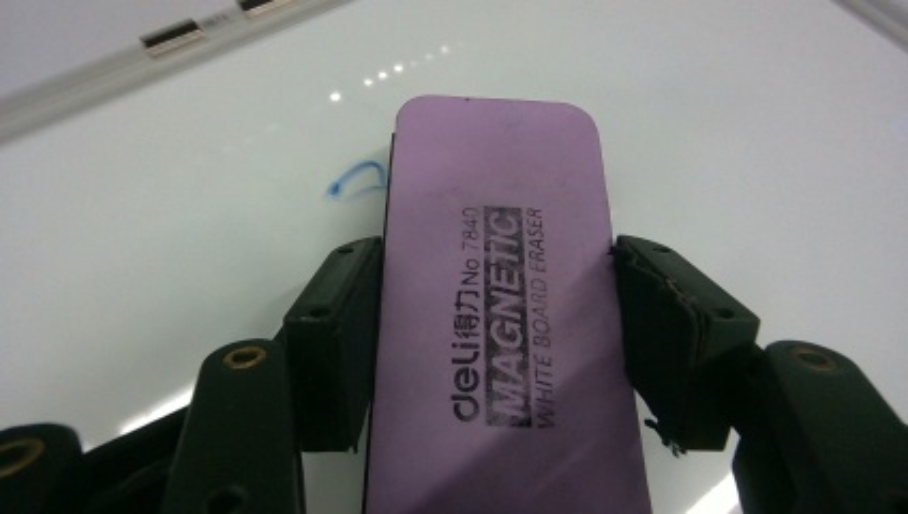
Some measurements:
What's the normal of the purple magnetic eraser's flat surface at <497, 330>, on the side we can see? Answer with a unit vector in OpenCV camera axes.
[0.06, -0.40, -0.91]

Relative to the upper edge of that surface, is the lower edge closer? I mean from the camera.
Yes.

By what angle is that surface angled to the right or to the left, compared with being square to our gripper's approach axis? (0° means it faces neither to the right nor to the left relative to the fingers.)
To the right by 4°.

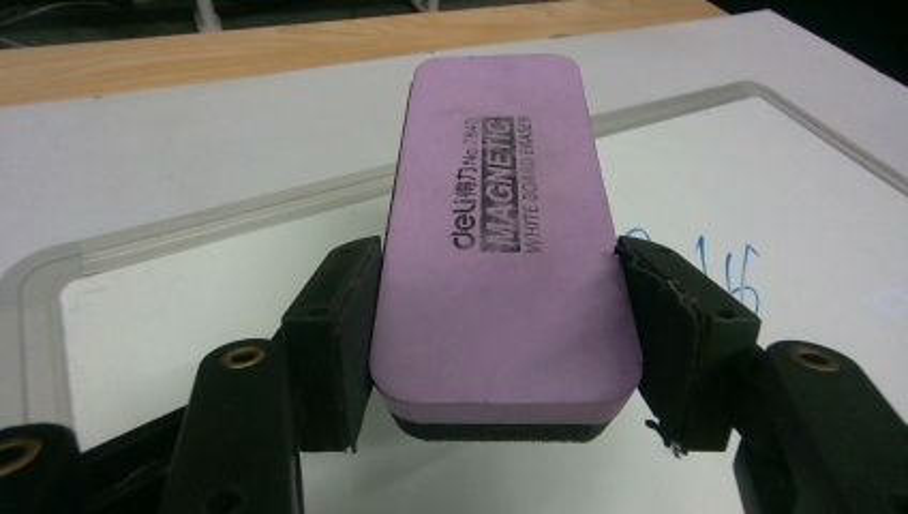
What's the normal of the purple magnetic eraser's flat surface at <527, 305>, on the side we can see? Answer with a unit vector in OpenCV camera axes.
[0.02, -0.51, -0.86]

